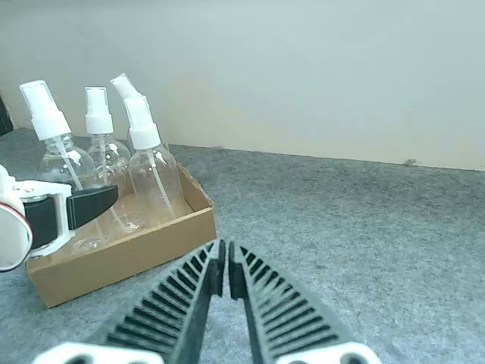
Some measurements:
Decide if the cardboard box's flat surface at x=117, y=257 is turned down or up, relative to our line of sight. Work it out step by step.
Normal (right, down, forward): x=0.46, y=0.45, z=-0.77
Result: Down.
